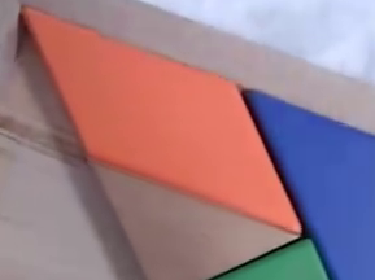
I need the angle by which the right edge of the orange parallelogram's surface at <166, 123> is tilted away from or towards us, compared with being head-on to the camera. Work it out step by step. Normal (right, down, forward): x=-0.01, y=-0.22, z=-0.97
Result: Towards by 3°.
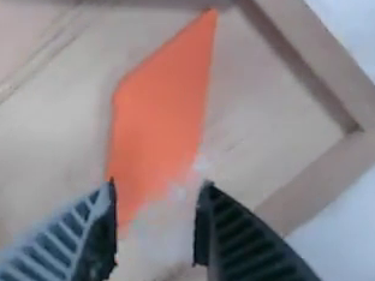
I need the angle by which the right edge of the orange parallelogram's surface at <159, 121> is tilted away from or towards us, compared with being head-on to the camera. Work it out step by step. Normal (right, down, forward): x=0.10, y=0.39, z=-0.92
Result: Away by 3°.
